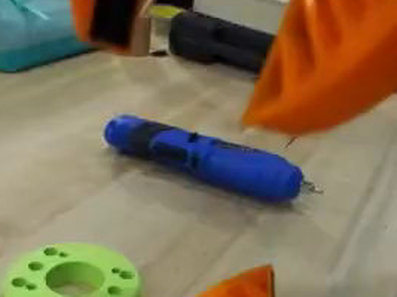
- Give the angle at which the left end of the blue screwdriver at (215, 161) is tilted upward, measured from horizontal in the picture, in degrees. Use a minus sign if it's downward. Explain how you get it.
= Ends: left (106, 126); right (319, 194)
Result: 18
